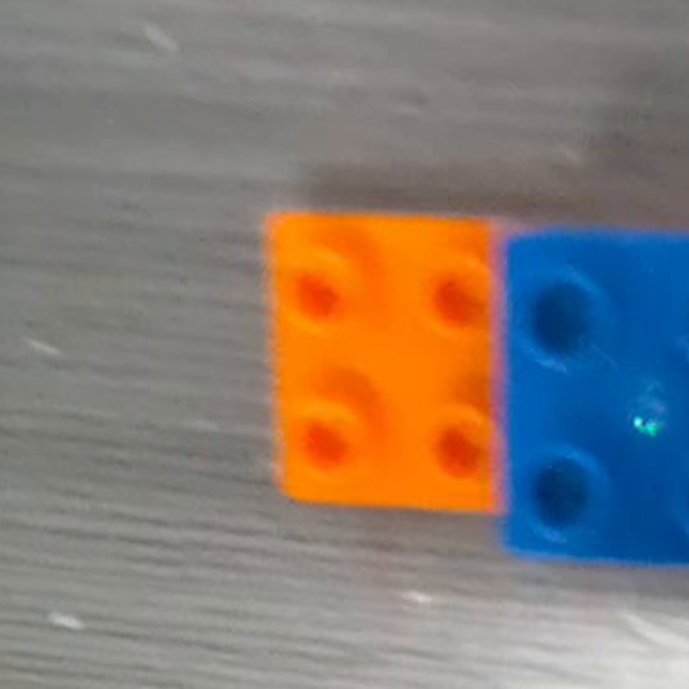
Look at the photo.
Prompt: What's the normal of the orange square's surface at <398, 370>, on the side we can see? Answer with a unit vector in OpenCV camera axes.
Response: x=-0.32, y=0.13, z=-0.94

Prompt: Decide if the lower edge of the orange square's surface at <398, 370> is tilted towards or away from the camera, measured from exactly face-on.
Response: away

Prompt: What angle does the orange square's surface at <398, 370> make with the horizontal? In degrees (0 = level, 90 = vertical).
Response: 6 degrees

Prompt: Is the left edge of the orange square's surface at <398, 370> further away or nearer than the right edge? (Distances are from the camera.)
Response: further away

